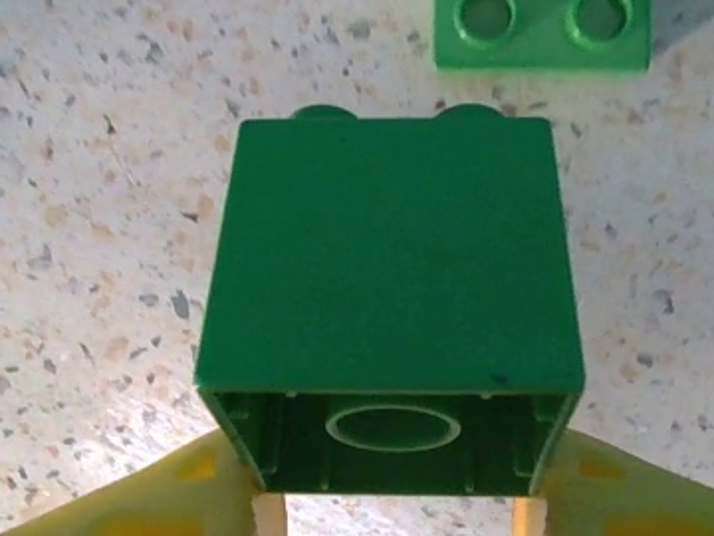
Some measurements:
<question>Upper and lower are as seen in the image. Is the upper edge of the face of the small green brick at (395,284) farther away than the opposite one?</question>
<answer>yes</answer>
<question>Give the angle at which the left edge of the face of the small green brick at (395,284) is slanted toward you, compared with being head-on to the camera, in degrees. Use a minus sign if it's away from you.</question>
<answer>-1</answer>
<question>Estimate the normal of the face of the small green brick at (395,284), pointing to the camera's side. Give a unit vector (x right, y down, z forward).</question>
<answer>[-0.06, -0.52, -0.85]</answer>
